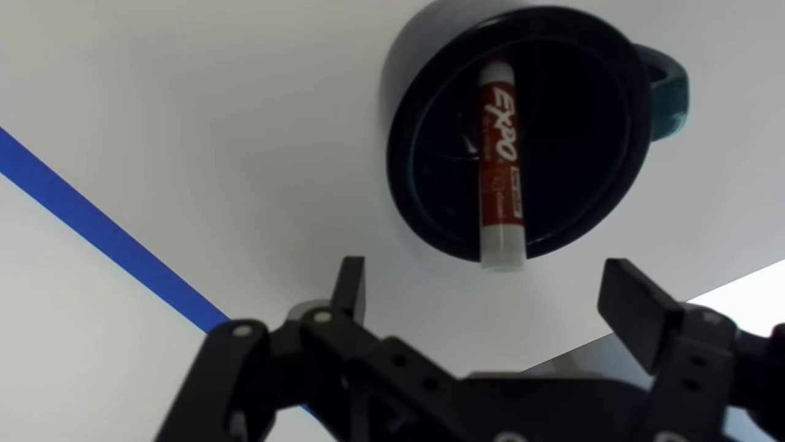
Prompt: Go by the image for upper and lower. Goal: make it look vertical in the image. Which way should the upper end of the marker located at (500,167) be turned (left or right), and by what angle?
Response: turn it 3 degrees right

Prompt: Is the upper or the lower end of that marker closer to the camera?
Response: lower

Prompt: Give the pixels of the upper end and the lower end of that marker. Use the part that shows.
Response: (494,58) and (505,271)

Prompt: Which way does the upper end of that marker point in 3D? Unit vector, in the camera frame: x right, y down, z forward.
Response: (0.00, -0.98, 0.22)

